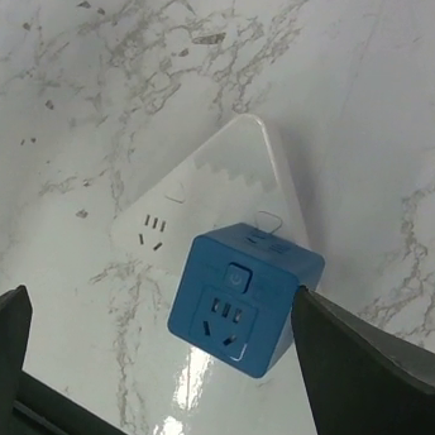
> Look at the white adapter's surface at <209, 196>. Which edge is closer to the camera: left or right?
Right.
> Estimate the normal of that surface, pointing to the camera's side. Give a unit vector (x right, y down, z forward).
(-0.36, 0.01, -0.93)
